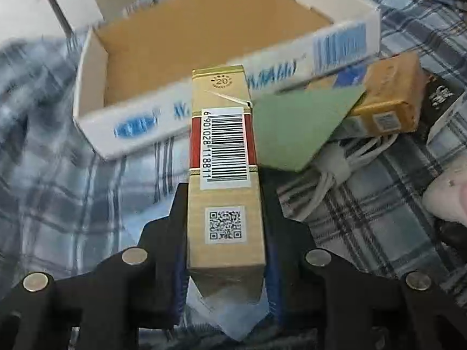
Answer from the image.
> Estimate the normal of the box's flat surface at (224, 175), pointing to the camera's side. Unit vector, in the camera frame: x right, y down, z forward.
(-0.05, -0.58, -0.82)
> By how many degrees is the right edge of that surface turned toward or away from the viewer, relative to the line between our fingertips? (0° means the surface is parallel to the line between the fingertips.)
Toward by 5 degrees.
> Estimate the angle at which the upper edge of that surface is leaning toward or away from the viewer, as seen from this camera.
Away by 35 degrees.
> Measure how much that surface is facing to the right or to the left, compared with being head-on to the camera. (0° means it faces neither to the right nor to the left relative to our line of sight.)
Left by 5 degrees.
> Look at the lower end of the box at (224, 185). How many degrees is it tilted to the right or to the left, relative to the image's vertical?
Right by 1 degree.
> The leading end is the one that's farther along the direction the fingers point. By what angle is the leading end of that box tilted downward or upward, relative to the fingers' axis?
Up by 29 degrees.
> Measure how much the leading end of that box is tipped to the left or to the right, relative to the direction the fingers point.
Left by 1 degree.
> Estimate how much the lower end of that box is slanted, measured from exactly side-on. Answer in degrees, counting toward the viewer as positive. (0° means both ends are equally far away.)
38
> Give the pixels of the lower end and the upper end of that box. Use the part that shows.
(227, 303) and (222, 66)
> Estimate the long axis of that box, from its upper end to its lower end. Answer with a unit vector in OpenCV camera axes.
(0.03, 0.82, -0.57)
